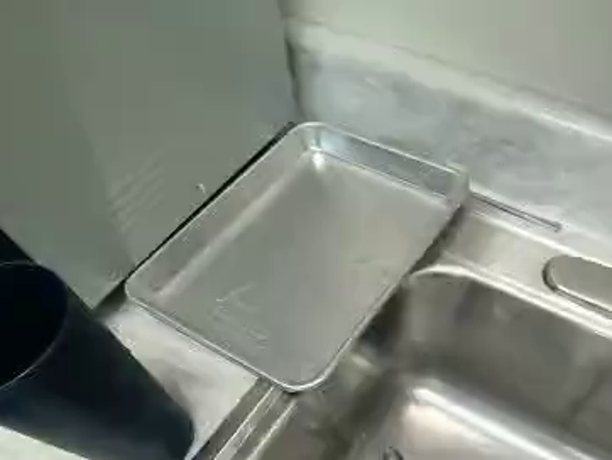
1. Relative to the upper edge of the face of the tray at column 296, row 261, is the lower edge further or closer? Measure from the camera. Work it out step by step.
Normal (right, down, forward): [-0.15, -0.75, -0.64]
Result: Closer.
